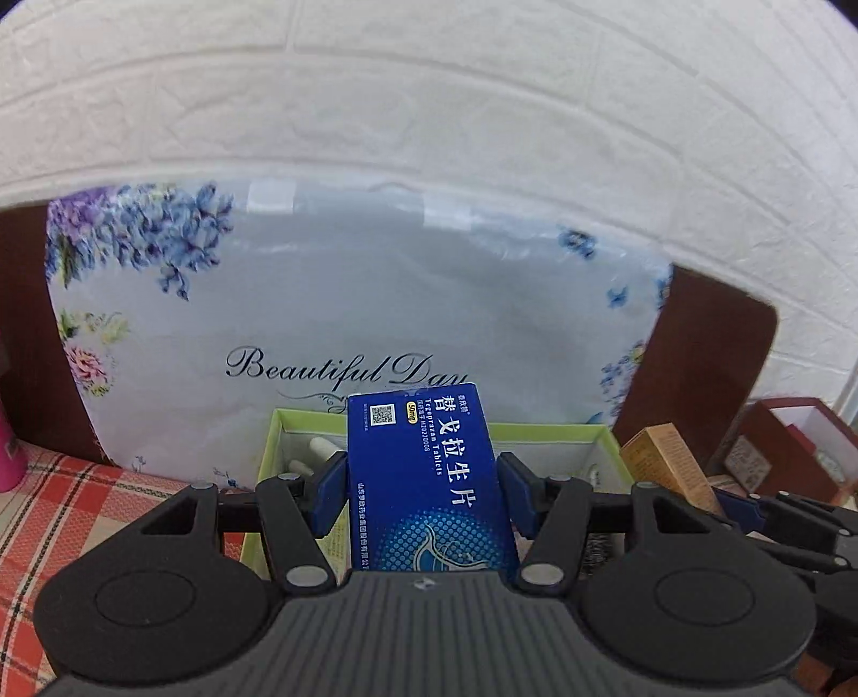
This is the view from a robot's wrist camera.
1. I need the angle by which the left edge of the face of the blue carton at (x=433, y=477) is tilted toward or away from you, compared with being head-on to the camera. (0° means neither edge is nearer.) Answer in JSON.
{"direction": "away", "degrees": 7}
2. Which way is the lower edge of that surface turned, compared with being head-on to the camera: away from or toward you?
Toward
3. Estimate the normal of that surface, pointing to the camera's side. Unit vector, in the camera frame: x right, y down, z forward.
x=-0.12, y=-0.62, z=-0.78
